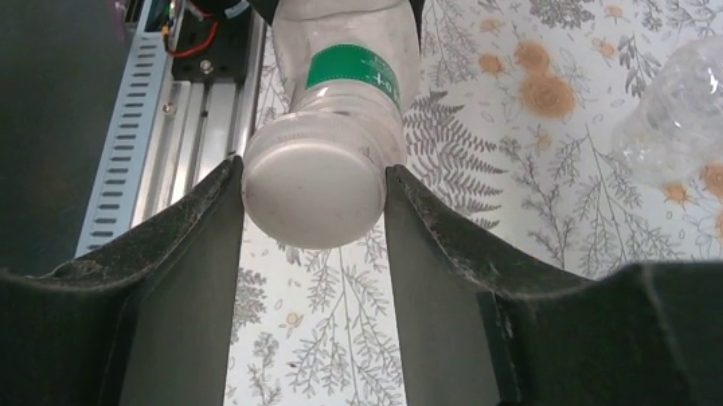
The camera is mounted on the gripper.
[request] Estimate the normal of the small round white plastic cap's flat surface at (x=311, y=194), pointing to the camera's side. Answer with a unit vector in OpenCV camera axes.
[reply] [0.05, 0.65, -0.76]
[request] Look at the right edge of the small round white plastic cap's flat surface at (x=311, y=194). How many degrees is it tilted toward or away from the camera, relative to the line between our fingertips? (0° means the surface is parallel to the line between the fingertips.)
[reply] 0 degrees
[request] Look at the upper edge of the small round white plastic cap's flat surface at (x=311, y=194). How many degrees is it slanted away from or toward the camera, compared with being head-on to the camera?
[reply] toward the camera by 39 degrees
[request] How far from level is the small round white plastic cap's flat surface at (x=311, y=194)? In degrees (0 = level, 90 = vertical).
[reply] 60 degrees
